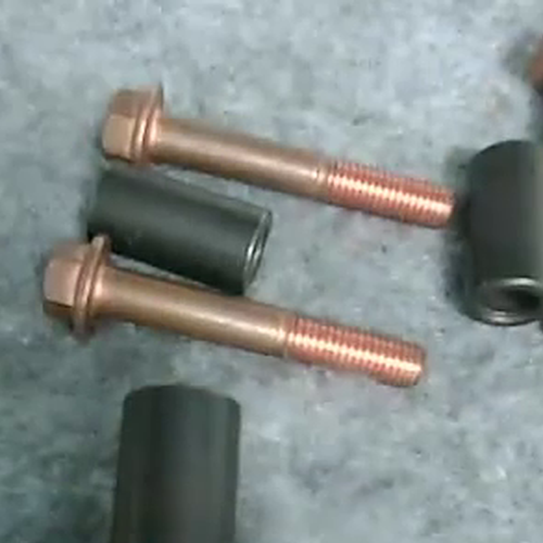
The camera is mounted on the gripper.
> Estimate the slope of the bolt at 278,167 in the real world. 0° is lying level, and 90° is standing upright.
4 deg
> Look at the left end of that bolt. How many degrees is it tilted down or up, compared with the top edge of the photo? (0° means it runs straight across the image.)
up by 15 deg
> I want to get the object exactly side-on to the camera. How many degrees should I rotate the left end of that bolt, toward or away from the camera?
turn it away from the camera by 1 deg
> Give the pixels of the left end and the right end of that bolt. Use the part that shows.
103,121 and 452,212
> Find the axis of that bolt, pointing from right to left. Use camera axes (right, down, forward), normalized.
[-0.97, -0.25, -0.04]
